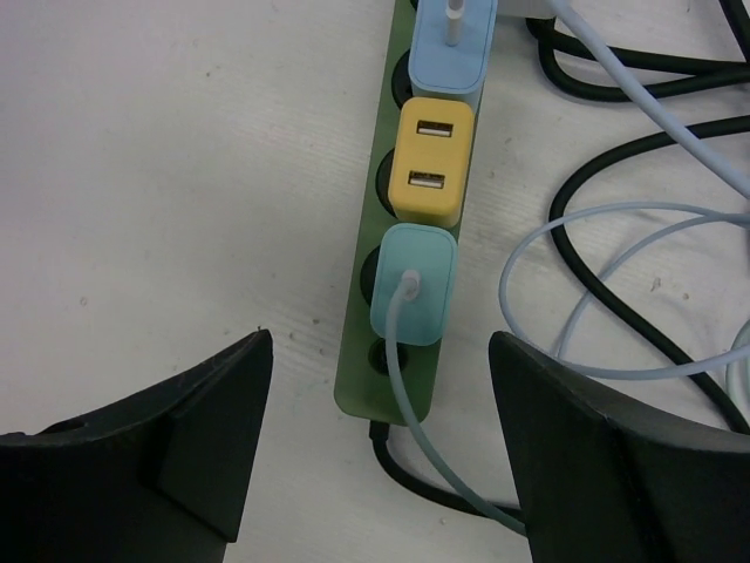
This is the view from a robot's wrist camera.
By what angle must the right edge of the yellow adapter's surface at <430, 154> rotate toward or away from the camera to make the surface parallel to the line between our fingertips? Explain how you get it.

Normal (right, down, forward): x=-0.16, y=-0.03, z=-0.99
Line between the fingertips: x=1.00, y=0.00, z=-0.02
Result: turn it away from the camera by 8°

